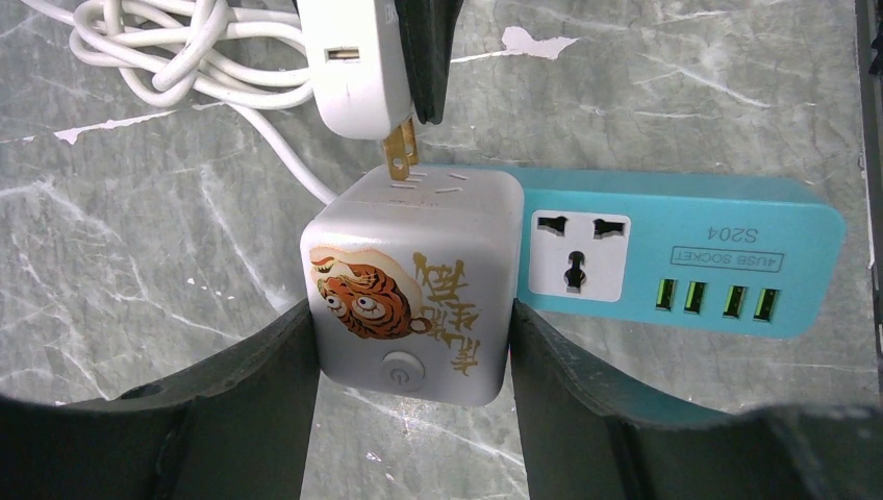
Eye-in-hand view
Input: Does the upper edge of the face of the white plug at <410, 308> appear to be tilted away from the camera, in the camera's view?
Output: no
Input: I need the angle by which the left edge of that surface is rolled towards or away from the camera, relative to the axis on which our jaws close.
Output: away from the camera by 11 deg
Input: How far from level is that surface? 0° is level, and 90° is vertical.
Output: 26 deg
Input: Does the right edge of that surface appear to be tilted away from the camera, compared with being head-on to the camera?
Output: no
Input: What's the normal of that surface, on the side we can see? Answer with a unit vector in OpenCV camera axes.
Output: x=-0.19, y=0.42, z=-0.89
